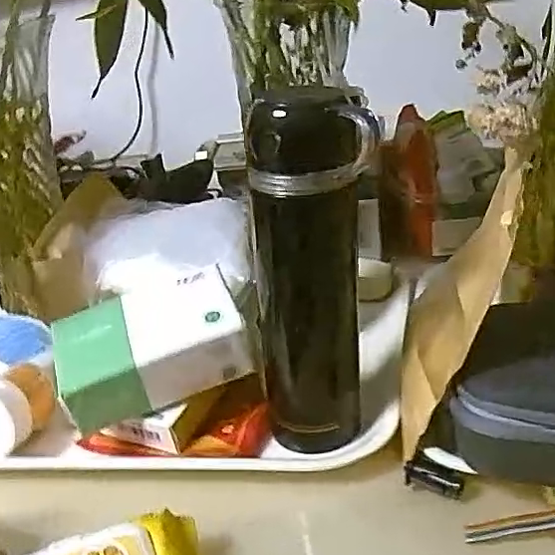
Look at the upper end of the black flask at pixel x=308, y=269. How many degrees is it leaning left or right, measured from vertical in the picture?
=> Left by 4°.
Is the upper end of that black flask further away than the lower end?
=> No.
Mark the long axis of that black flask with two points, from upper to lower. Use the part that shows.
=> x=298, y=87 and x=323, y=452
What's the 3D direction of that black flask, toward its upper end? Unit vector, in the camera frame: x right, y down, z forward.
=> x=-0.10, y=-0.88, z=-0.47
